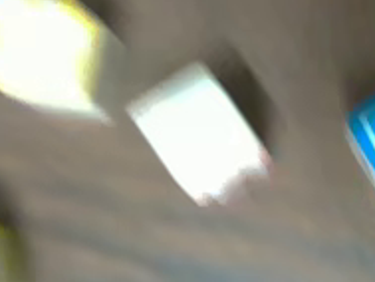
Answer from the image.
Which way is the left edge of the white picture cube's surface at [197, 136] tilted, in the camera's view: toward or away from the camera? Away from the camera.
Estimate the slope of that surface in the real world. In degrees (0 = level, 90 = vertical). 2°.
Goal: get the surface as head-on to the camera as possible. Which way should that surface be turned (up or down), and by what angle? Turn it down by 7°.
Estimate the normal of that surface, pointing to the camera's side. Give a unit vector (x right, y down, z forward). x=-0.20, y=-0.10, z=-0.97
